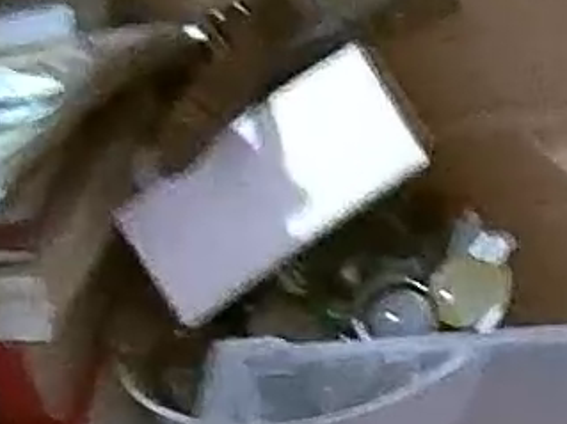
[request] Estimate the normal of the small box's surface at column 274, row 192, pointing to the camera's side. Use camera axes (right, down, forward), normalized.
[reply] [-0.11, 0.18, -0.98]
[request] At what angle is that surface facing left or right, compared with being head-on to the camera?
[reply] Left by 7 degrees
